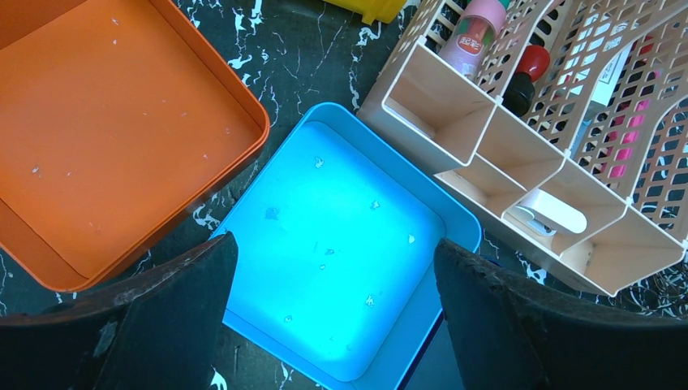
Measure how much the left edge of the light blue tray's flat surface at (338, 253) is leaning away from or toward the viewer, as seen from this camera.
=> Toward by 16°
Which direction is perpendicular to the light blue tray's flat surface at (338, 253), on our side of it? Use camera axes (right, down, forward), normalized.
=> (0.29, -0.08, -0.95)
